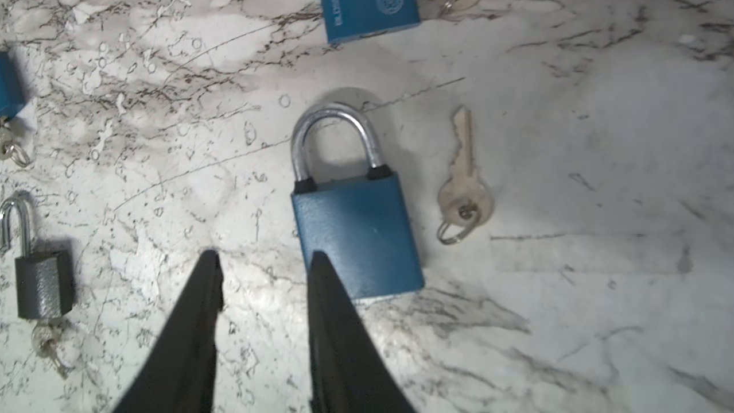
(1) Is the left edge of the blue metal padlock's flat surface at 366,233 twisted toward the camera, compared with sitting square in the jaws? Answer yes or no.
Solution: no
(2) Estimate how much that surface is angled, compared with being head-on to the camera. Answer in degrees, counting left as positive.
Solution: 5
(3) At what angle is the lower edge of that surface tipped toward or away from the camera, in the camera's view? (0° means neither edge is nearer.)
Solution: 15° away
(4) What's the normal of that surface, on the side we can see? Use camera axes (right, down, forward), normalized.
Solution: x=-0.07, y=0.20, z=-0.98
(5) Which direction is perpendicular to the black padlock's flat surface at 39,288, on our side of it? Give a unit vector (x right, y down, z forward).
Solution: x=-0.07, y=0.22, z=-0.97
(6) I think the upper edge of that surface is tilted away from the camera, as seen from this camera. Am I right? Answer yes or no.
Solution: no
